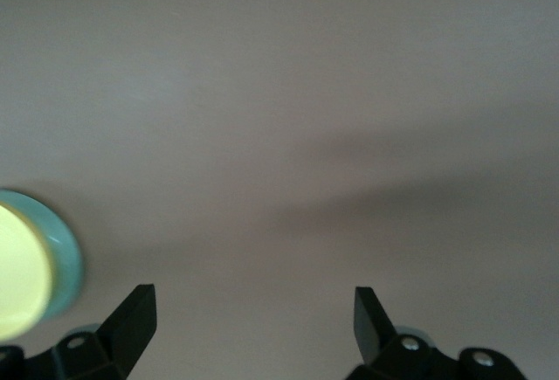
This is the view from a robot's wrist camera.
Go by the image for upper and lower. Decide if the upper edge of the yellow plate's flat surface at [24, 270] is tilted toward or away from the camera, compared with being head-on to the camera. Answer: toward
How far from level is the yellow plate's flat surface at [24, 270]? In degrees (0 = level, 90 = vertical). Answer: 2°
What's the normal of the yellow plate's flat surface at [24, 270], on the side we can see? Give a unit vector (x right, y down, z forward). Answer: x=-0.07, y=0.18, z=-0.98
